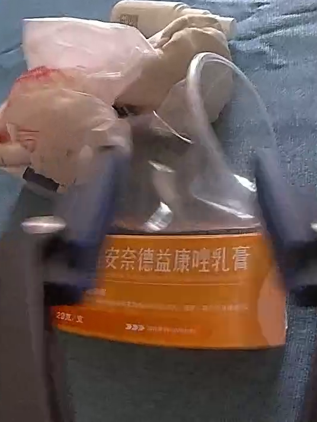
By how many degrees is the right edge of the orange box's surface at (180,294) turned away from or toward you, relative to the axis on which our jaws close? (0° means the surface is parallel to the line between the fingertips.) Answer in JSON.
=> {"direction": "toward", "degrees": 19}
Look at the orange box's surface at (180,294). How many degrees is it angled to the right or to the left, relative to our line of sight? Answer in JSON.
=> {"direction": "left", "degrees": 20}
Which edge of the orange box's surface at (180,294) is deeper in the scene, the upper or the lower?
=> Upper
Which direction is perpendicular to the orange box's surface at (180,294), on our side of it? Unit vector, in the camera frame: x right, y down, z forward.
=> x=-0.38, y=-0.41, z=-0.83
